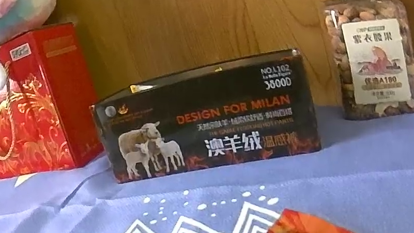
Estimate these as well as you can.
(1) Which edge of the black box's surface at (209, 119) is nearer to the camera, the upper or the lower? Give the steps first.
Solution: Normal (right, down, forward): (-0.18, 0.24, -0.95)
Result: The upper edge.
